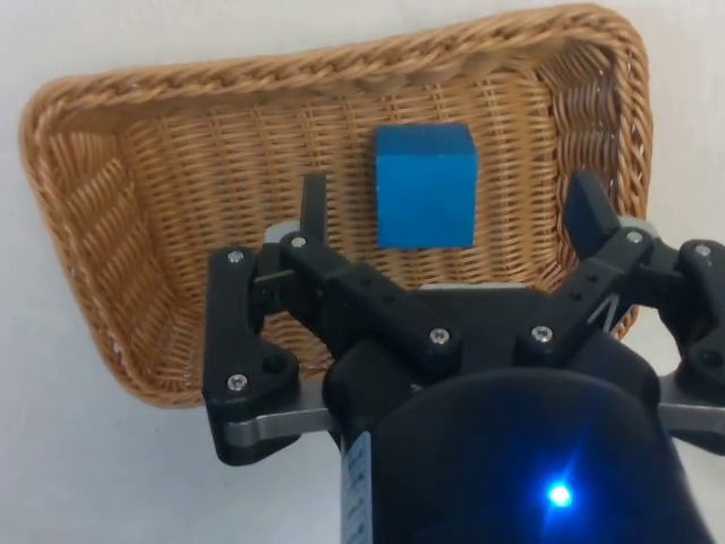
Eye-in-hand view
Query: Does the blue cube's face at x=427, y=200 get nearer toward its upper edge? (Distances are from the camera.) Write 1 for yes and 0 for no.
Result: 1
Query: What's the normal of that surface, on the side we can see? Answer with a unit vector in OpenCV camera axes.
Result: (-0.03, 0.50, -0.87)
